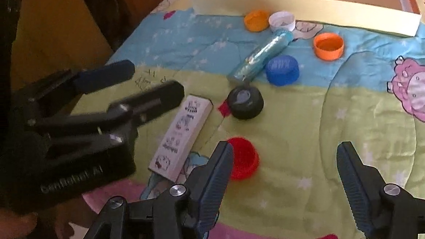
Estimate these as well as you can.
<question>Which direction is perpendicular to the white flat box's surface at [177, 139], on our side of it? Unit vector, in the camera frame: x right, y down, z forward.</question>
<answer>x=-0.31, y=-0.51, z=-0.80</answer>
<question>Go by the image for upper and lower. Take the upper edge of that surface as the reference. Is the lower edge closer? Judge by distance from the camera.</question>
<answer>Yes</answer>
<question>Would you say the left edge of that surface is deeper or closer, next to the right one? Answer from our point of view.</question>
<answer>Deeper</answer>
